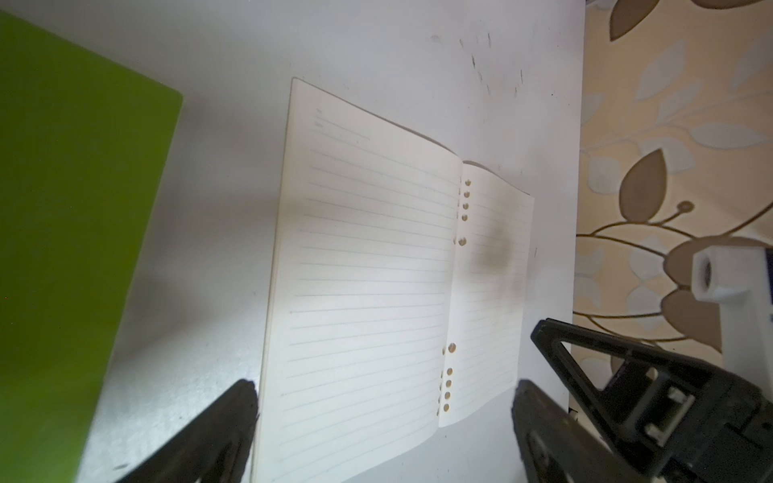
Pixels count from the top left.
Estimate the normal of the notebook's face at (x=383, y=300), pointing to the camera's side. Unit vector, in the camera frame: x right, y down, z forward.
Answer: (0.65, 0.06, -0.76)
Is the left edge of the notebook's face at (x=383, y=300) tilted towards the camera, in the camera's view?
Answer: yes
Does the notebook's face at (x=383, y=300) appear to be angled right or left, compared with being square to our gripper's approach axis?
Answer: right
